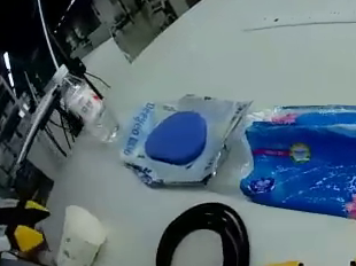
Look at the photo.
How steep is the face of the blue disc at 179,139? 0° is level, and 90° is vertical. 3°
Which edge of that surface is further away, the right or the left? The left edge
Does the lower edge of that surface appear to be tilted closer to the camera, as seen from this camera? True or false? True
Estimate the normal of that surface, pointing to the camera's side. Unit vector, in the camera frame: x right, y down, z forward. [-0.60, -0.58, -0.56]
